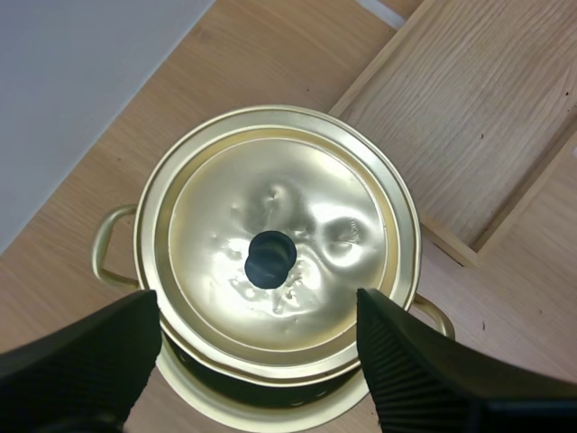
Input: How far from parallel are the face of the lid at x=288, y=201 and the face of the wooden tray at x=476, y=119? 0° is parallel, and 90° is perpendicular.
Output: 9°
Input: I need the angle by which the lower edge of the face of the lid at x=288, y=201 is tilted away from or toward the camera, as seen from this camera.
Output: 2° away
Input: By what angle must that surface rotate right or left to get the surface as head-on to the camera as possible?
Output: turn it 5° right
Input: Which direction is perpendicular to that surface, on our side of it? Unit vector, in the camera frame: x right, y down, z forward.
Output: (-0.08, 0.08, -0.99)
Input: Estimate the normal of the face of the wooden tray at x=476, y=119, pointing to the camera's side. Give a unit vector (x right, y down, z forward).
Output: (-0.07, -0.08, -0.99)
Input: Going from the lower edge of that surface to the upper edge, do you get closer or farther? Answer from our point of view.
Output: farther
